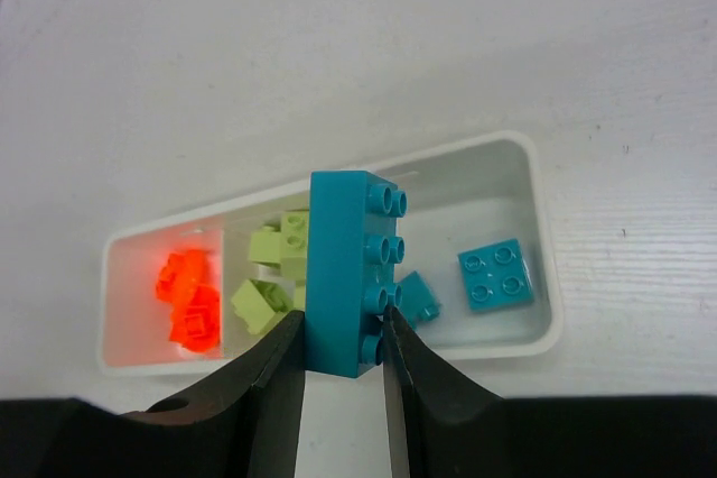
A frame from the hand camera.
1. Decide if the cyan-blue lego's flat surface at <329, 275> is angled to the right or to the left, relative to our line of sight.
Left.
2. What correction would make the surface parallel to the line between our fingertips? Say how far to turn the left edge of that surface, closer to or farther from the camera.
Turn it 19 degrees closer to the camera.
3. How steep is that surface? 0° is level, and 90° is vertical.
11 degrees.
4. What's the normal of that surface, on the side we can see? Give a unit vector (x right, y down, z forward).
[-0.33, -0.07, -0.94]
